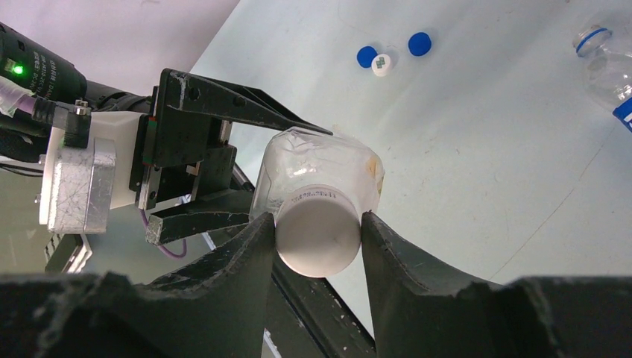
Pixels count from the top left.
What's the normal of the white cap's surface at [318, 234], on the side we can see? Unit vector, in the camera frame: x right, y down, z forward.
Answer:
x=0.00, y=0.33, z=-0.94
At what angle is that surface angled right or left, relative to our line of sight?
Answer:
0°
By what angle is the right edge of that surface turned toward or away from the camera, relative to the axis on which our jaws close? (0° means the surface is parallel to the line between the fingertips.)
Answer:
away from the camera by 1°
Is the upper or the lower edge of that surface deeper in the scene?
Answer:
the lower edge
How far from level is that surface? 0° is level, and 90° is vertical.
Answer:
43°
